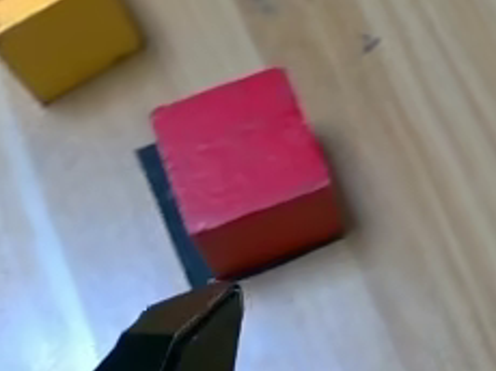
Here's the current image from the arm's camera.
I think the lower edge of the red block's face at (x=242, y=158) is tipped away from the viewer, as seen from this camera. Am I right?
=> No.
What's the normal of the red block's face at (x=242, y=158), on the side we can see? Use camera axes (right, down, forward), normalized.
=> x=-0.12, y=-0.37, z=-0.92
